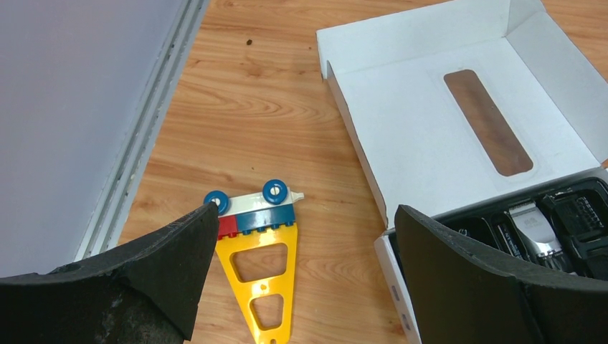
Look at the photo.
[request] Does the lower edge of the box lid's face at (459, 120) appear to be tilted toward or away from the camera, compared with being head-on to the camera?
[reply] toward the camera
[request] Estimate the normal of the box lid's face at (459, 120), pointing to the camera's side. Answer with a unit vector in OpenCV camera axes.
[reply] (-0.03, -0.40, -0.91)
